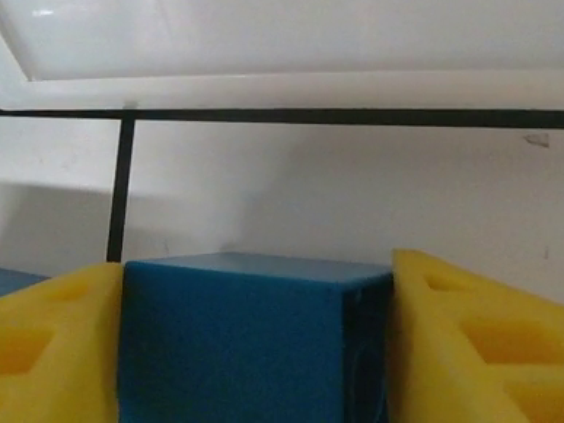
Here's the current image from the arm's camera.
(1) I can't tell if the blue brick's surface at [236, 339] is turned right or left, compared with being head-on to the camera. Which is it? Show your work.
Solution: Normal (right, down, forward): (-0.37, 0.10, -0.92)
Result: Left.
